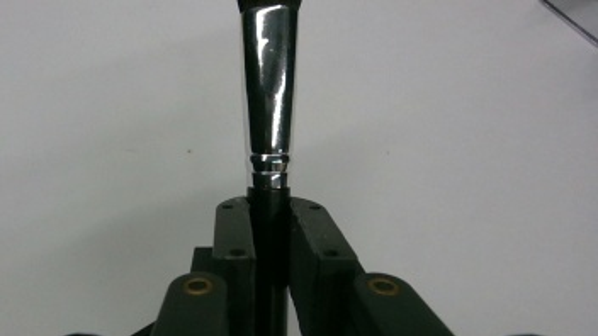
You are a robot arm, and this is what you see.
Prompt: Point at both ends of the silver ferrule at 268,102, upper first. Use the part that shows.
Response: 270,6 and 267,187

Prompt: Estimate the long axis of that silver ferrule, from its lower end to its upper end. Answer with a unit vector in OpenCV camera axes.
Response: (0.02, -1.00, -0.06)

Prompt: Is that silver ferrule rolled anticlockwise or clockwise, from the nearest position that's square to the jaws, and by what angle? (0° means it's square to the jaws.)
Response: 0 degrees

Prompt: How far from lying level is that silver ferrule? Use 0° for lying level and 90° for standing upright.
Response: 34 degrees

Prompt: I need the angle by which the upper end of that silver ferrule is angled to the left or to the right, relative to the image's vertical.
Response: right by 1 degree

